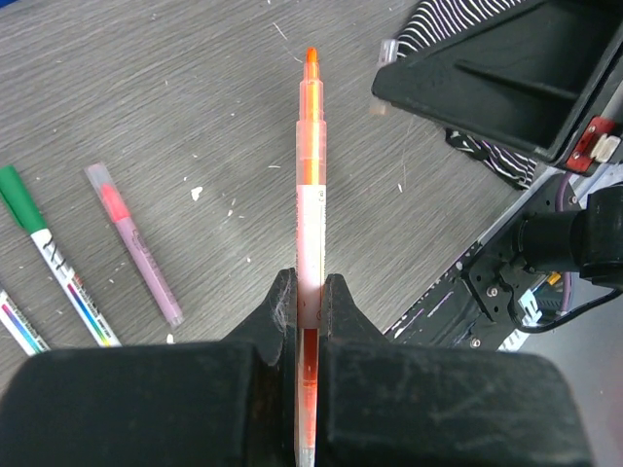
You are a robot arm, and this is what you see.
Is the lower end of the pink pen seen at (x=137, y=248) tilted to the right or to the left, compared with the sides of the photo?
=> to the right
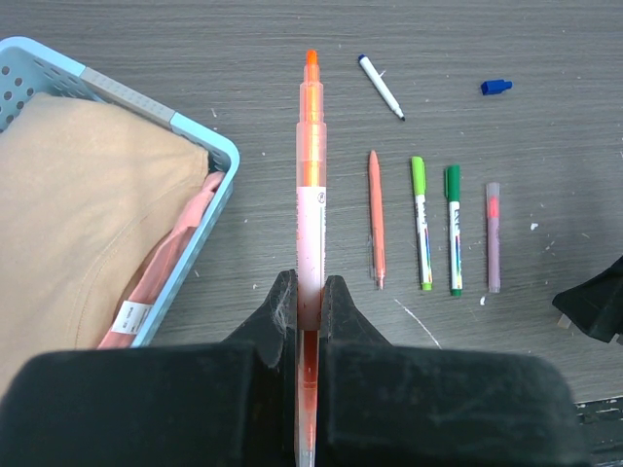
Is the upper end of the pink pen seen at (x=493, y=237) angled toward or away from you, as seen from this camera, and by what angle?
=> 11 deg away from me
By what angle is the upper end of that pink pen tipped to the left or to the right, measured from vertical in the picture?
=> 1 deg to the left
